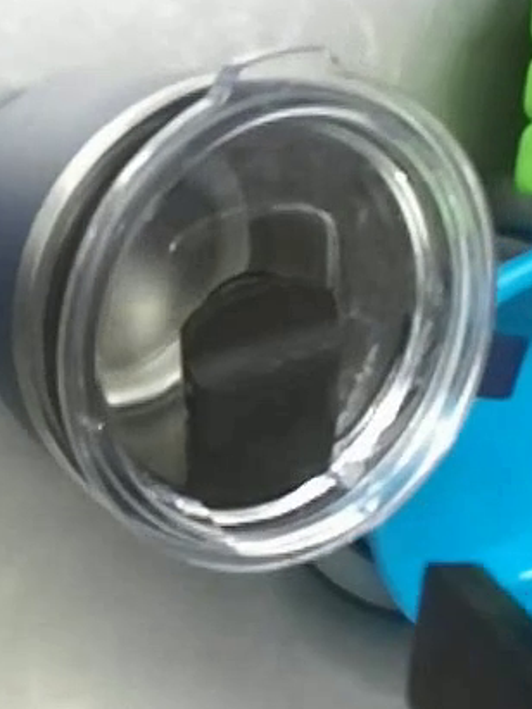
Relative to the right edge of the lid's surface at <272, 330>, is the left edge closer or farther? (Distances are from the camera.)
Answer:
closer
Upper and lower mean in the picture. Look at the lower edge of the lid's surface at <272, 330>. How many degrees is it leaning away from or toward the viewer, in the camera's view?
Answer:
12 degrees away from the viewer
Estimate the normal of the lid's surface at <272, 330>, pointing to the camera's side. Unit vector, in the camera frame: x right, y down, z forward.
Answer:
x=0.30, y=0.21, z=-0.93
